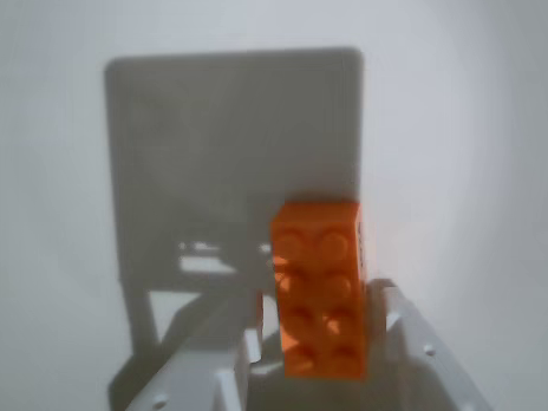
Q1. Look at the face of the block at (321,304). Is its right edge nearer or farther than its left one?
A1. nearer

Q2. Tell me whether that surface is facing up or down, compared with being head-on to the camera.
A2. down

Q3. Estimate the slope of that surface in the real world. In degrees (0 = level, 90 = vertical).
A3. 5 degrees

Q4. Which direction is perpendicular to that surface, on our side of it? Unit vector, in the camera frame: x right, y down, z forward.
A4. (-0.26, 0.23, -0.94)

